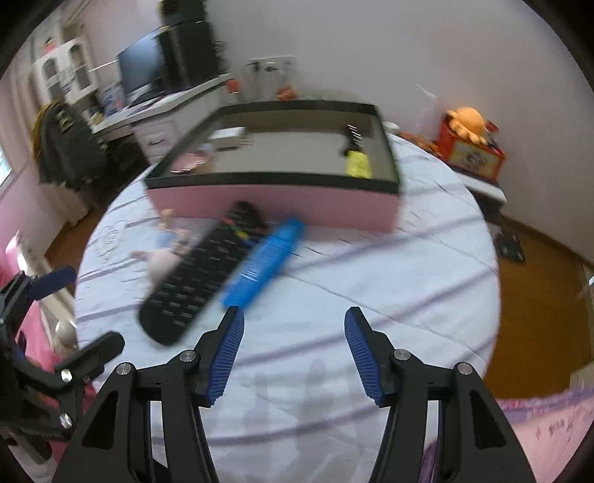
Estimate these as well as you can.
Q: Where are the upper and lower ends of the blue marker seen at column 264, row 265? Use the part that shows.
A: column 301, row 221 and column 227, row 310
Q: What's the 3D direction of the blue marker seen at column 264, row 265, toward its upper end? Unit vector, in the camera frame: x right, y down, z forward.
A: (0.56, -0.69, 0.45)
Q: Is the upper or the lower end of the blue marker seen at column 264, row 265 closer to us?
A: Lower.
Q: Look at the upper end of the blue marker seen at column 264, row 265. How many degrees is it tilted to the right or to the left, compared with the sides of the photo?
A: Right by 40°.
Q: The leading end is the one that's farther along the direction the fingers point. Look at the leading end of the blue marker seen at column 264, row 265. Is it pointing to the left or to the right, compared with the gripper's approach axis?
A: Right.
